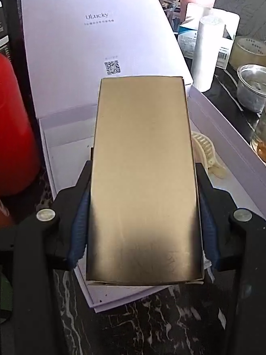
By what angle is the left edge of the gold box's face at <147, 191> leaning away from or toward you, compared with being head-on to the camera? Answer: 0°
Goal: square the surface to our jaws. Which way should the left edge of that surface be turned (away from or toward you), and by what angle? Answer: turn it toward me by 2°
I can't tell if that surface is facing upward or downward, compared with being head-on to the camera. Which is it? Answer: up
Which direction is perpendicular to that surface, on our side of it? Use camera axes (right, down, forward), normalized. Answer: (-0.05, -0.32, -0.95)
